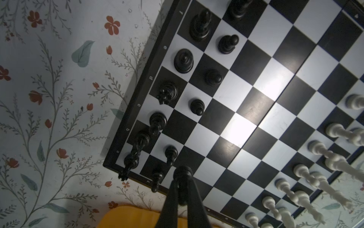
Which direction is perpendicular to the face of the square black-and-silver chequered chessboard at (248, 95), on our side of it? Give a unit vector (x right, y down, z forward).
[0.01, 0.28, -0.96]

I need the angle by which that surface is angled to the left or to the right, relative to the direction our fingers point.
0°

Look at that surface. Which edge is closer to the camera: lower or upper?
The upper edge

